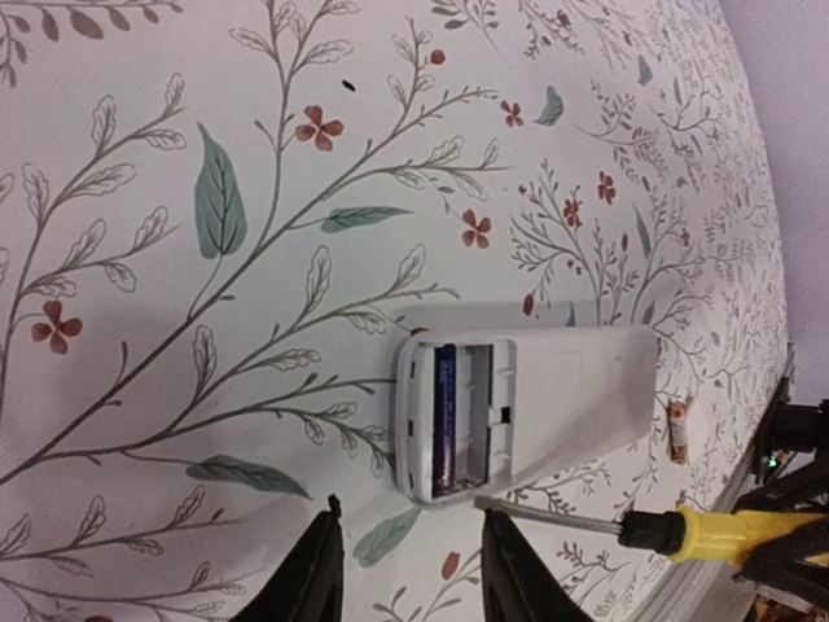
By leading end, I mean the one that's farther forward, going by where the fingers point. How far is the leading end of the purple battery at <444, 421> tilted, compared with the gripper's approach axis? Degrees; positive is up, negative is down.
64

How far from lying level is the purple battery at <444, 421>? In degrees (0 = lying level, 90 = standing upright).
1 degree

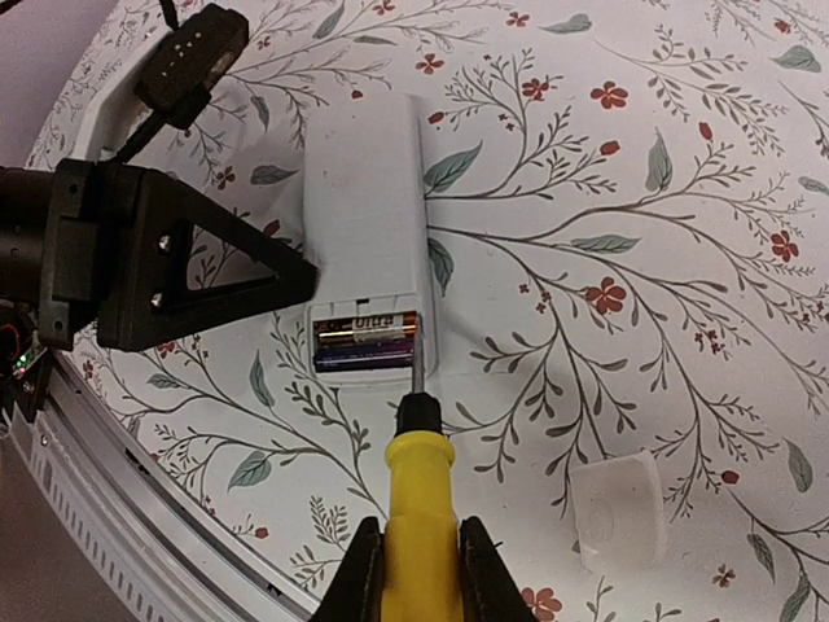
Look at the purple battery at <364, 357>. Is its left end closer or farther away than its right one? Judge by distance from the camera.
Farther away

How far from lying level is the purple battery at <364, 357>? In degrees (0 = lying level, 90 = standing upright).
3 degrees

